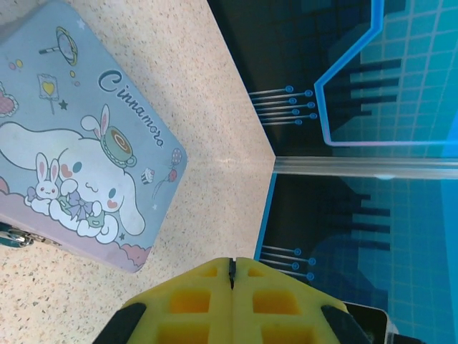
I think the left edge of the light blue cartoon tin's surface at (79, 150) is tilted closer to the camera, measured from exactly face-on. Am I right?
Yes
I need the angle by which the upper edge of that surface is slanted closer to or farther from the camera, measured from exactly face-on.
0°
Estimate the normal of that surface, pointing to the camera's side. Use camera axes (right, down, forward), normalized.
[0.89, 0.04, -0.46]
